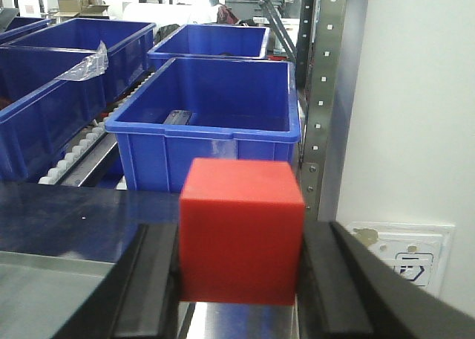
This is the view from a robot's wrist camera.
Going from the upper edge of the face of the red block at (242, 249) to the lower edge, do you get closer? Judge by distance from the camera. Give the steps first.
Normal (right, down, forward): x=0.08, y=0.48, z=-0.88
Result: no
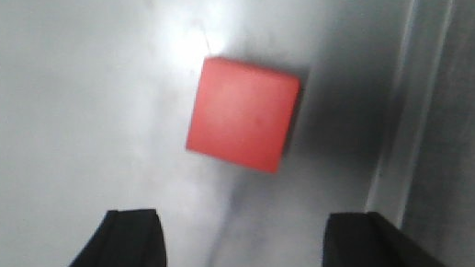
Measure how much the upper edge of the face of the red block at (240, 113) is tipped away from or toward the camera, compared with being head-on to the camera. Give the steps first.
Normal (right, down, forward): x=-0.19, y=0.16, z=-0.97
Result: toward the camera by 7°
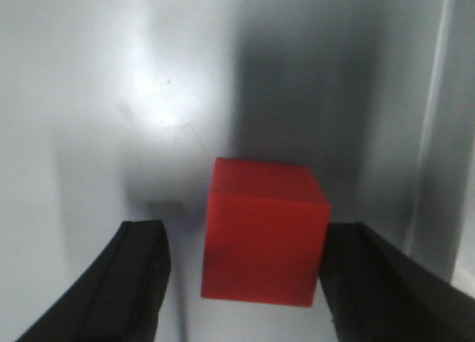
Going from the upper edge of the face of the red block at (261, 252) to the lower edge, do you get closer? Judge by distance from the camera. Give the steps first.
Normal (right, down, forward): x=-0.03, y=0.29, z=-0.96
Result: no
